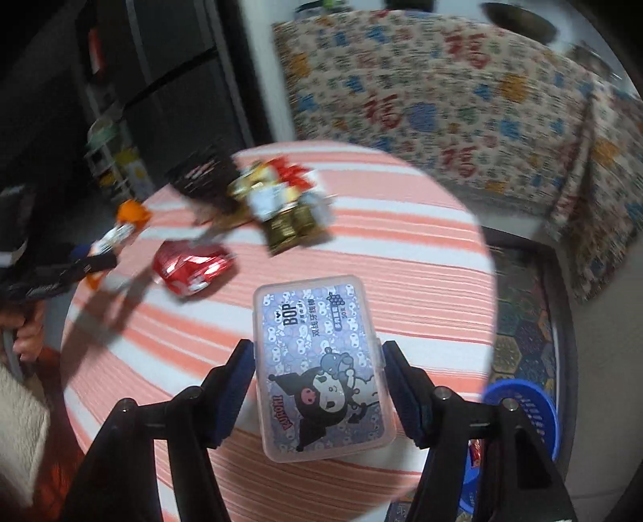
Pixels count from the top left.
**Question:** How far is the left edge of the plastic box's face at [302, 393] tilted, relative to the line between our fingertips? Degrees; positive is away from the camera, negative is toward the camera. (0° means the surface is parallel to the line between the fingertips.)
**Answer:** 3

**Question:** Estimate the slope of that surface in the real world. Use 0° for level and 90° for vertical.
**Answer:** 7 degrees.

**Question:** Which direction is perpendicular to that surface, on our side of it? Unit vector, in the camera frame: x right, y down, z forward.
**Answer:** x=-0.04, y=-0.56, z=-0.83

